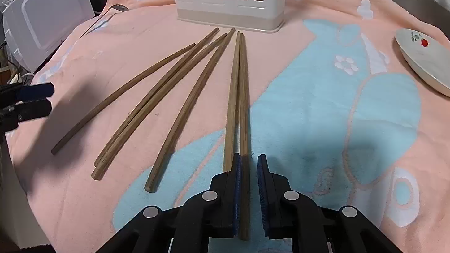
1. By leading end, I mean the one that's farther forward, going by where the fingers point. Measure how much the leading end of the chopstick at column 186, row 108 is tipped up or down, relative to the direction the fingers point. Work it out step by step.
Ends: upper column 234, row 29; lower column 147, row 191
Axis, lower to upper (right, down, forward): [0.30, -0.81, 0.50]
Fingers: [0.11, -0.33, 0.94]
Result: up by 38 degrees
